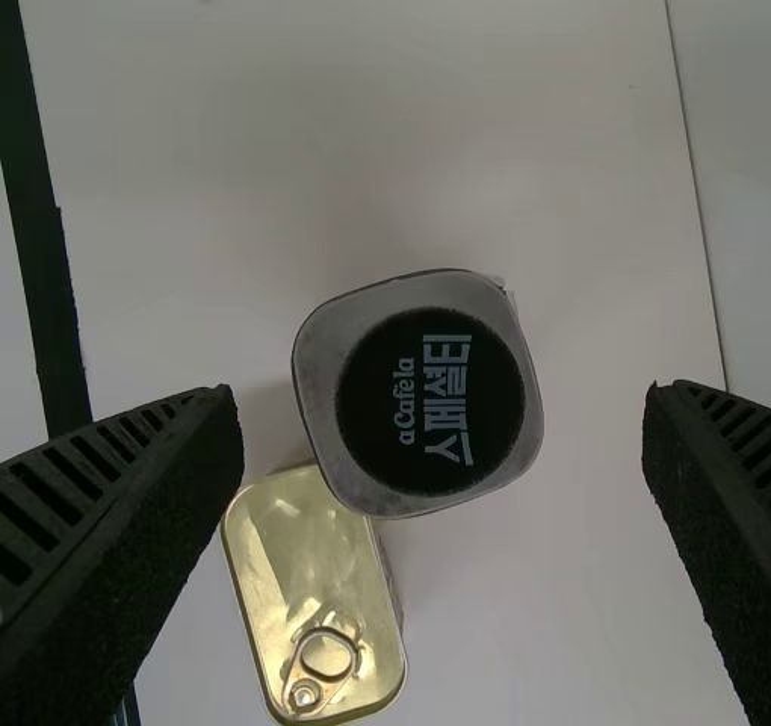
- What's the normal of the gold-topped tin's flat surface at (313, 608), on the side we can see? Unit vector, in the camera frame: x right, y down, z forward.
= x=-0.07, y=0.02, z=-1.00
